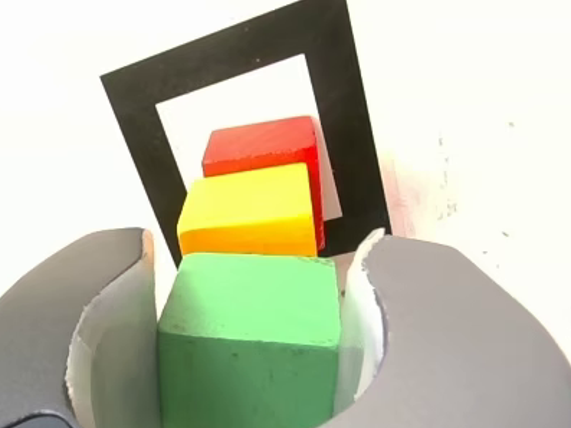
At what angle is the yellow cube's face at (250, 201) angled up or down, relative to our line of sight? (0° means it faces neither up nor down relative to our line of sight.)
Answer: up by 64°
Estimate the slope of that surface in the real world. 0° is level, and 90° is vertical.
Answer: 86°
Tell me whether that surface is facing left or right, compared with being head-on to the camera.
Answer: left
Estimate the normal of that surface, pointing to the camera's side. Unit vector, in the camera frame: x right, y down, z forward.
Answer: (-0.11, -0.88, -0.47)
